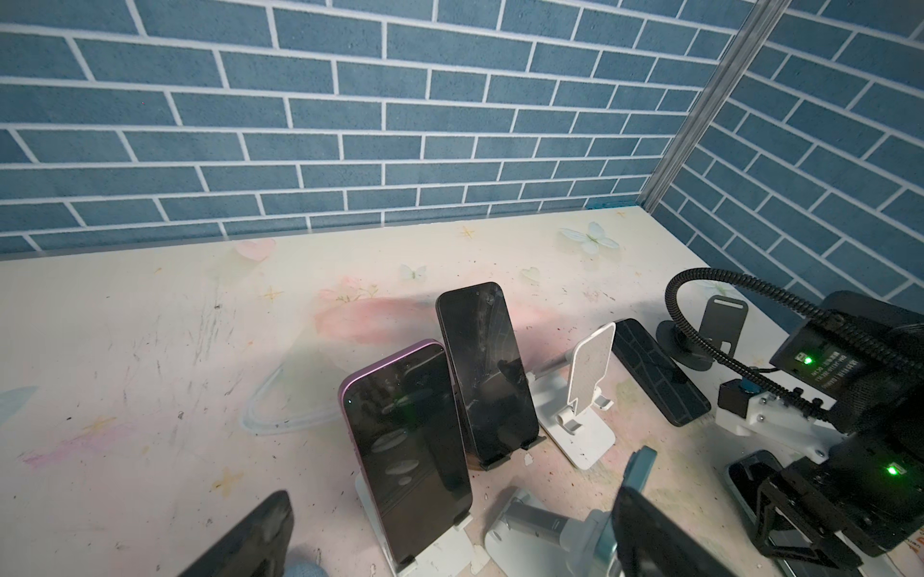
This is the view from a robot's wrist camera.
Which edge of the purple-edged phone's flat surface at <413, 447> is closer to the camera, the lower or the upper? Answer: Upper.
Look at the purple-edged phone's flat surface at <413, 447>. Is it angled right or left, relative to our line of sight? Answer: Right.
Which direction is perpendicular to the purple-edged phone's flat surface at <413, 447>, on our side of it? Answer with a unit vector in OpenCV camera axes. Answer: (0.58, 0.16, -0.80)
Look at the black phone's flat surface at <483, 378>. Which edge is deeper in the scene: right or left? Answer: Right.
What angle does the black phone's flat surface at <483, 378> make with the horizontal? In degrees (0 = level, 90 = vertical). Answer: 33 degrees.
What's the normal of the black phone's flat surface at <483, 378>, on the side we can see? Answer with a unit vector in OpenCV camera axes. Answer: (0.39, -0.24, -0.89)
